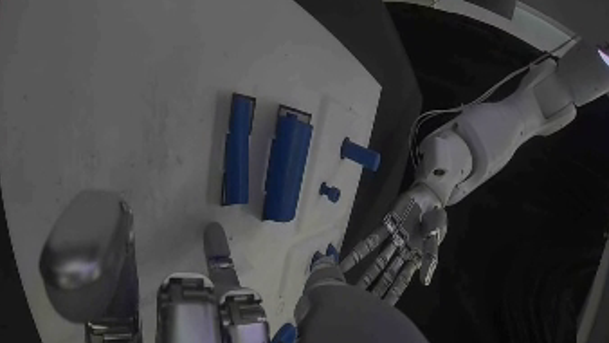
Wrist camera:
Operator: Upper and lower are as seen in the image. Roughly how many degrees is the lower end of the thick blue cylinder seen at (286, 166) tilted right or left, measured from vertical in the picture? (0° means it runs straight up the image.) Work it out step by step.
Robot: Ends: lower (277, 221); upper (297, 110)
Result: left by 10 degrees
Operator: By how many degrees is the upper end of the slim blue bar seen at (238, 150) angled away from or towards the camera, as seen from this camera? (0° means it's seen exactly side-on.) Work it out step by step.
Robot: Ends: upper (243, 94); lower (234, 206)
Axis, lower to upper (right, down, forward): (0.17, -0.97, -0.14)
Result: towards the camera by 6 degrees
